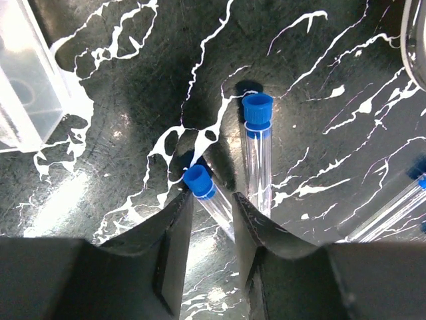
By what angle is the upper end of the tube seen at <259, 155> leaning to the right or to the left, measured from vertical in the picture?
To the left by 2 degrees
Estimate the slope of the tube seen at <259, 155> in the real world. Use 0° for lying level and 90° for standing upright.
9 degrees
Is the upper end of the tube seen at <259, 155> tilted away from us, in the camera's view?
Nope
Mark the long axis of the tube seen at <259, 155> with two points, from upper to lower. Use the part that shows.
<257, 93> and <260, 217>
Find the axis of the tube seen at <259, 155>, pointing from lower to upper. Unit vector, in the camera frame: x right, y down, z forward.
[-0.15, -0.68, -0.72]
